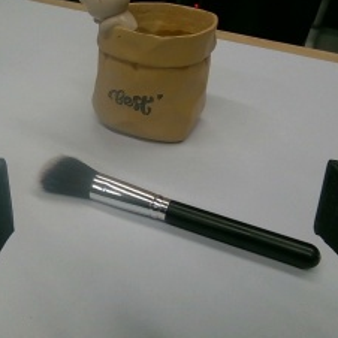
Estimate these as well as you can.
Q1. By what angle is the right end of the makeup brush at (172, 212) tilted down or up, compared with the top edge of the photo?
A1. 19 degrees down

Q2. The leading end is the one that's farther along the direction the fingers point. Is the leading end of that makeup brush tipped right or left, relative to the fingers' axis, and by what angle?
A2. 67 degrees left

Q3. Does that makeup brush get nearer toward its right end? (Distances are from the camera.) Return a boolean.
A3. True

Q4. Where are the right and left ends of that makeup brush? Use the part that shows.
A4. (318, 261) and (43, 168)

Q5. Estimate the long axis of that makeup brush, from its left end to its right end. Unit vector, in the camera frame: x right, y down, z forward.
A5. x=0.94, y=0.28, z=-0.21

